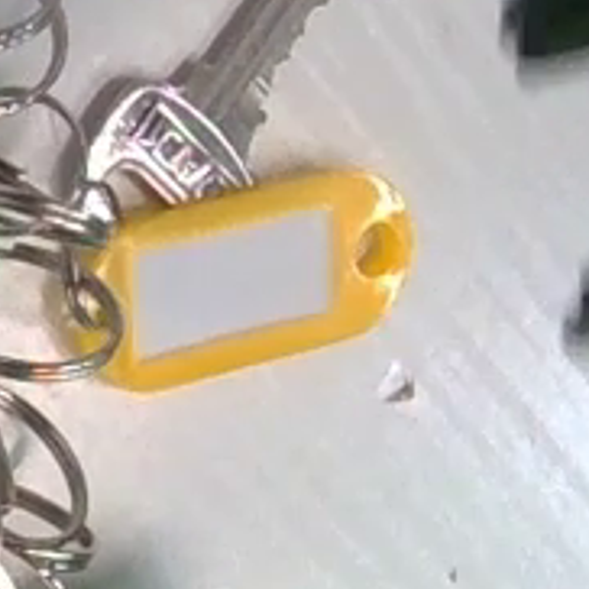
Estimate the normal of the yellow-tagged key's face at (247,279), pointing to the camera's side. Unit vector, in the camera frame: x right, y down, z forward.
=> (0.64, 0.11, -0.76)
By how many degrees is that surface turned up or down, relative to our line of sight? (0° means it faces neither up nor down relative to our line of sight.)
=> down by 7 degrees
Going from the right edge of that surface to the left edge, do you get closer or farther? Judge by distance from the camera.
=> closer
